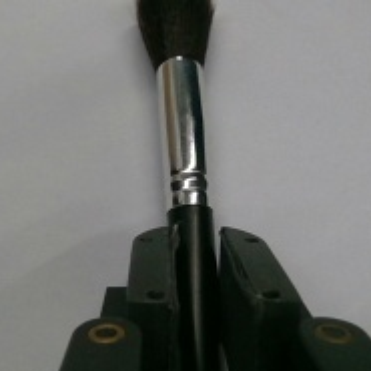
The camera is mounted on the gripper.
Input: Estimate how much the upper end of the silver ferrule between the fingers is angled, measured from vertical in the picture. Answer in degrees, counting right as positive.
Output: -4
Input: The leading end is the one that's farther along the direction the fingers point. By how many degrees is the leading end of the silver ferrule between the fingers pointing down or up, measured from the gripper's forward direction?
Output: 57° up
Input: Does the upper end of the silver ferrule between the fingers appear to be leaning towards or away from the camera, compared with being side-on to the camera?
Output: Away
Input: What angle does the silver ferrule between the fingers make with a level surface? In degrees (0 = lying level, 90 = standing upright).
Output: 5°
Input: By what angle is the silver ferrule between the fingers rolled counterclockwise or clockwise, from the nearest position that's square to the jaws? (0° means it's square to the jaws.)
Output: 3° counterclockwise
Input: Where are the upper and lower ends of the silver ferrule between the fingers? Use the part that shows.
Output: (177,57) and (189,205)
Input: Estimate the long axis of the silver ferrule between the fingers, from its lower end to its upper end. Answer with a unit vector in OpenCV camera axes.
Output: x=-0.07, y=-0.92, z=0.38
